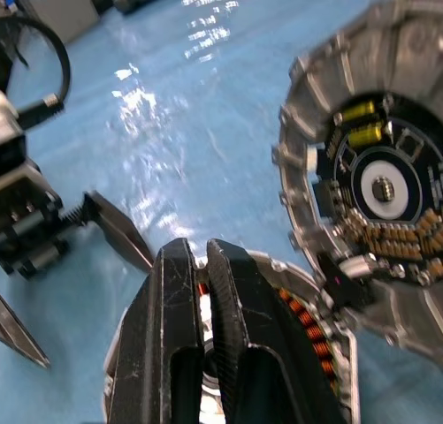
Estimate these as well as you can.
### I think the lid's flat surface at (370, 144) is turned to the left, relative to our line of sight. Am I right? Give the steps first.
Normal (right, down, forward): [-0.87, 0.26, -0.42]
Result: yep

